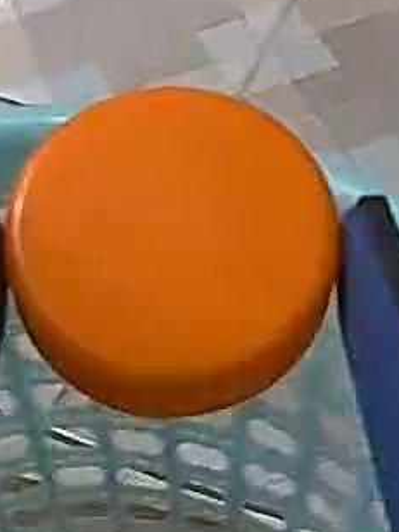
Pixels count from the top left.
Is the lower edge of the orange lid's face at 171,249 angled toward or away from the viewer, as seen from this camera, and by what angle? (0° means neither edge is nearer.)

Toward the viewer by 21°

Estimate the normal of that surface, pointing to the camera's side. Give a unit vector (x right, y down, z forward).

[0.01, -0.34, -0.94]

